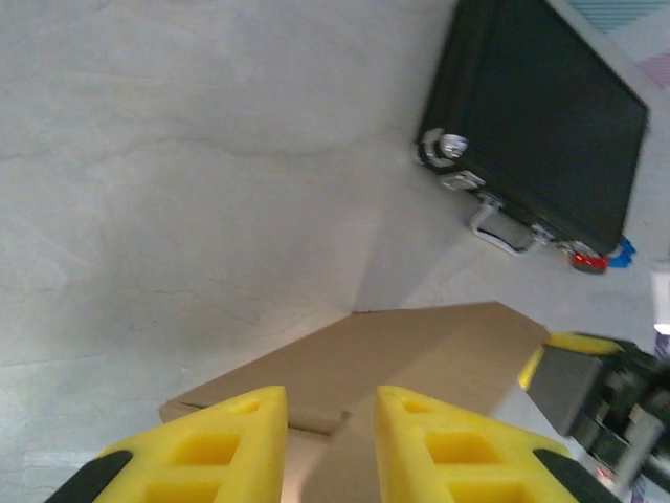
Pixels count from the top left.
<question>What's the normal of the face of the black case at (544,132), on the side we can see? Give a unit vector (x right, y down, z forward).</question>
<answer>(0.48, 0.02, -0.88)</answer>
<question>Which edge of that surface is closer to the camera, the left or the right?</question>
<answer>Left</answer>
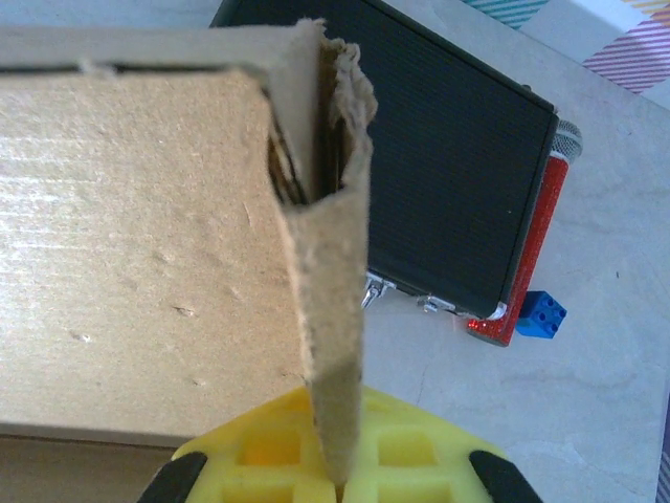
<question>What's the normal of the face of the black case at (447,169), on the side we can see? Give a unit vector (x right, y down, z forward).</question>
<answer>(0.28, -0.10, -0.95)</answer>
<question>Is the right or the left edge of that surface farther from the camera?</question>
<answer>Right</answer>
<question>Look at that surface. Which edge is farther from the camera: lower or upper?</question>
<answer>Upper</answer>
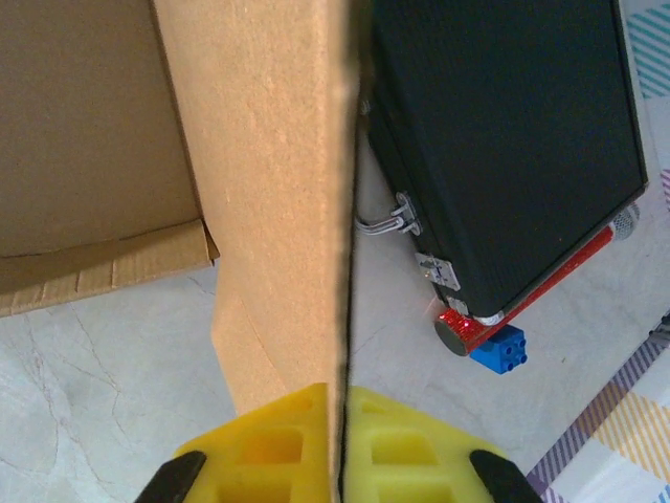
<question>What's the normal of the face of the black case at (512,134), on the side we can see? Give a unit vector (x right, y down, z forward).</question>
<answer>(0.43, 0.20, -0.88)</answer>
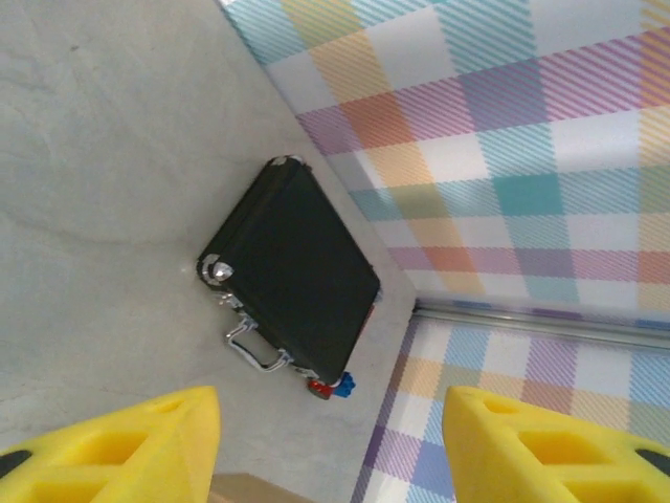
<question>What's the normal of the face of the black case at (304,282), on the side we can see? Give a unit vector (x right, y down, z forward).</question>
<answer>(0.80, 0.03, -0.60)</answer>
